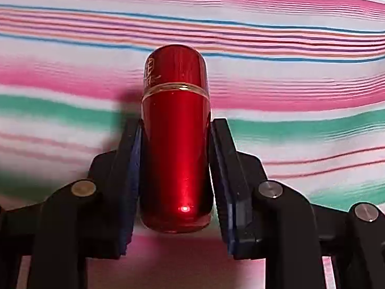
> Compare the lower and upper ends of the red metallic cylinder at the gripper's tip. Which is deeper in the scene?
The upper end.
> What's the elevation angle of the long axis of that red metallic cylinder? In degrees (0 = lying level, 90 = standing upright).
10°.
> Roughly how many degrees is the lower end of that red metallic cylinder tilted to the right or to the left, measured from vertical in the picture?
1° to the right.
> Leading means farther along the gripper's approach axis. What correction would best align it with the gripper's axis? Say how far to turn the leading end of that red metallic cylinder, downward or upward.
Turn it 41° downward.
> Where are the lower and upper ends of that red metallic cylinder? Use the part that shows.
(x=178, y=233) and (x=175, y=44)
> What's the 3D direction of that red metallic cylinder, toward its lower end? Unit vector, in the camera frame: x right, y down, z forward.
[0.04, 0.96, -0.28]
